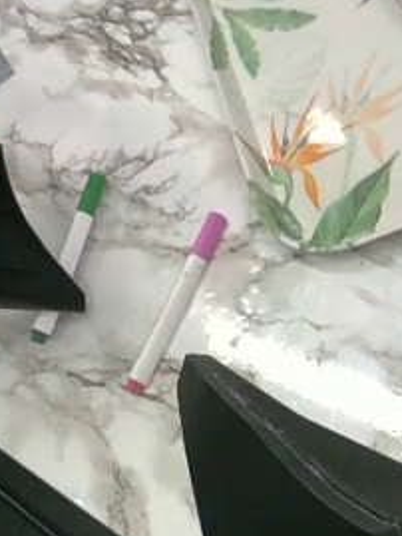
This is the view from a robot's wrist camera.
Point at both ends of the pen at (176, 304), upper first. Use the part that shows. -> (220, 214) and (133, 394)
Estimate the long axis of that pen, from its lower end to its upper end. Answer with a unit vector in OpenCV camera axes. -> [0.42, -0.88, 0.23]
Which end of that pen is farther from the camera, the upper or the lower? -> Upper
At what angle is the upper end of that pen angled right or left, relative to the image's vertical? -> 26° right
